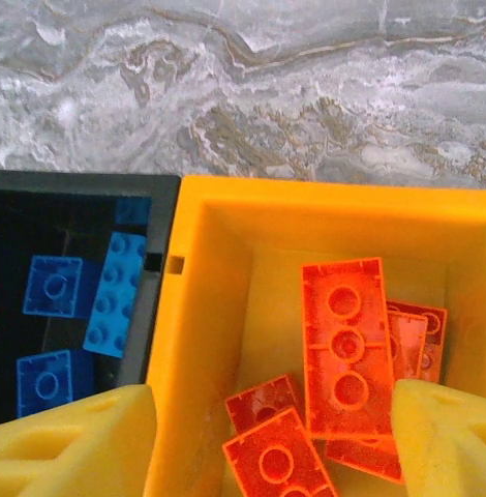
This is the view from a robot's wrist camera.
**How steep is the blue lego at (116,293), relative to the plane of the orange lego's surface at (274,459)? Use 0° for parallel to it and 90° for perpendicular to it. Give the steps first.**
Ends: upper (129,233); lower (102,355)
Axis, lower to upper (right, down, forward): (0.16, -0.97, 0.18)
Other normal: (-0.21, -0.19, -0.96)
Result: 1 degree

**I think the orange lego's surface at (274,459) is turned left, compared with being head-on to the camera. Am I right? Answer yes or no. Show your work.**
Normal (right, down, forward): (-0.21, -0.19, -0.96)
Result: Yes

